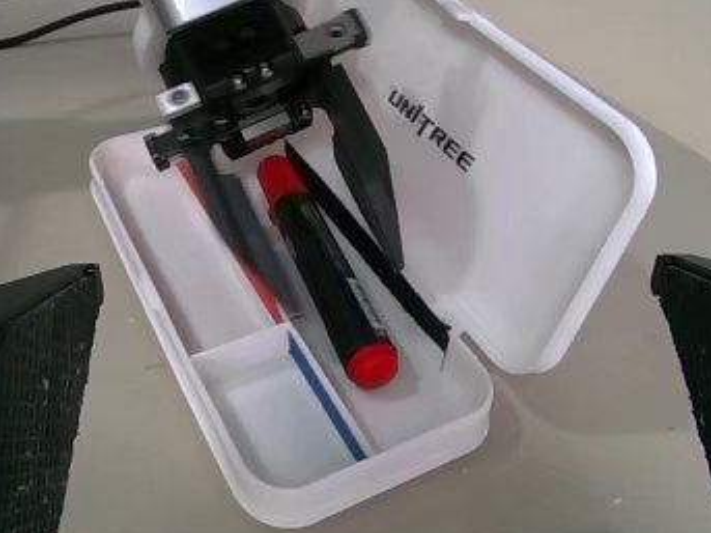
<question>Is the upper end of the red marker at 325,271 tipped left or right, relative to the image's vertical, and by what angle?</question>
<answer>27° left.</answer>
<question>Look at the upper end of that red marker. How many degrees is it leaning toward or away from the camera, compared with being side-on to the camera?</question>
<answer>44° away.</answer>
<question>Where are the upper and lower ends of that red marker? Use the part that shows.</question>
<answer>268,158 and 382,385</answer>
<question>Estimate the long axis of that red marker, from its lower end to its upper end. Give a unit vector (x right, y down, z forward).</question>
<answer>(-0.36, -0.66, 0.66)</answer>
